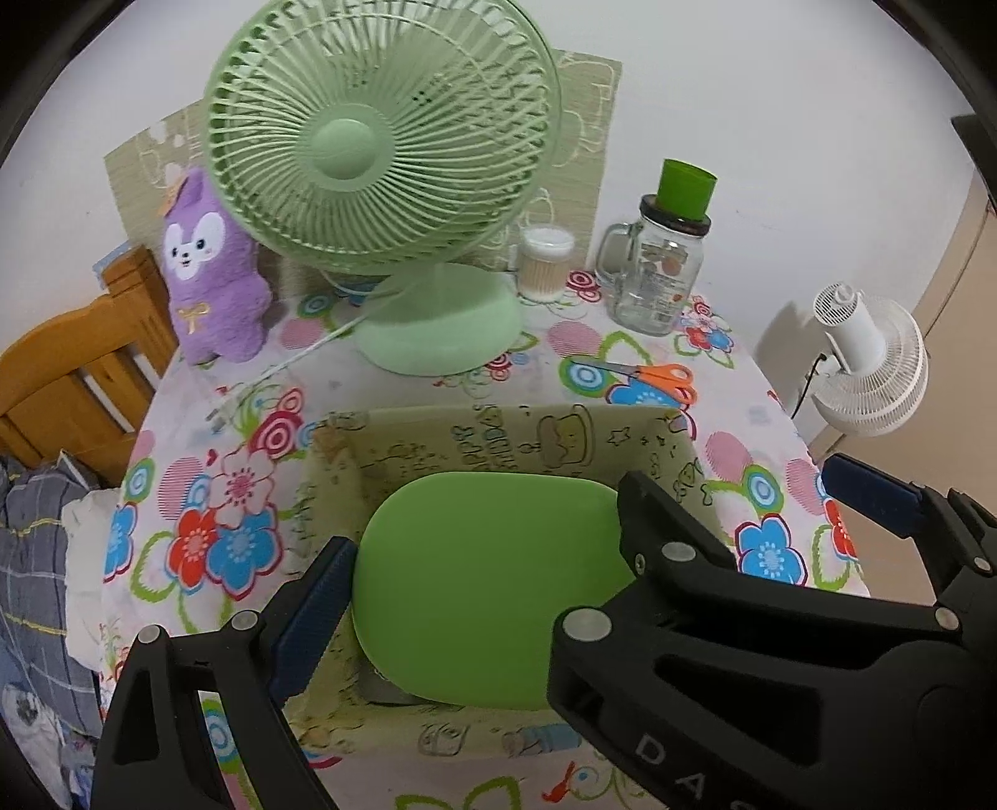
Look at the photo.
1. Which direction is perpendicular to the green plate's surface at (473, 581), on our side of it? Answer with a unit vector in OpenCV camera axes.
[0.00, -0.52, -0.86]
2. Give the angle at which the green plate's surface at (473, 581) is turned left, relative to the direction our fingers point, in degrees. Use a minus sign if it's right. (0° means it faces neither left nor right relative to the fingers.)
0
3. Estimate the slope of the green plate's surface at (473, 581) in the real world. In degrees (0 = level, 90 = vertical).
9 degrees
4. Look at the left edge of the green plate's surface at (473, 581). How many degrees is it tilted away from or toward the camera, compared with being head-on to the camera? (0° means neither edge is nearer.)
4 degrees away
